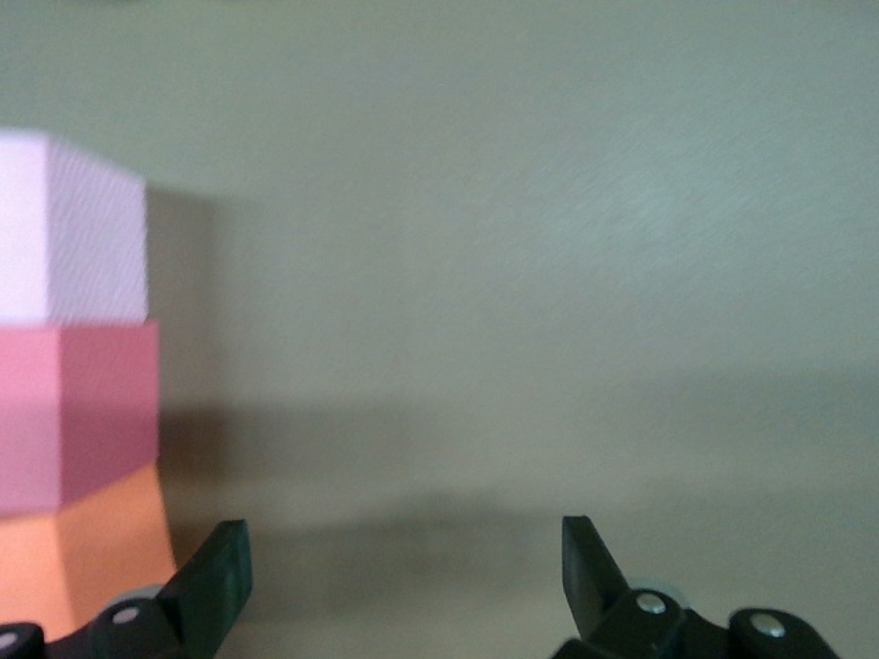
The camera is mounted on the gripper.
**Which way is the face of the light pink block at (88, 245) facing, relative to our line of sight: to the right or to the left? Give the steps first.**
Normal (right, down, forward): (1.00, 0.00, 0.02)
Result: right

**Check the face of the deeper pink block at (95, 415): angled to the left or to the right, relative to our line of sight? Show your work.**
Normal (right, down, forward): (1.00, 0.01, 0.01)
Result: right

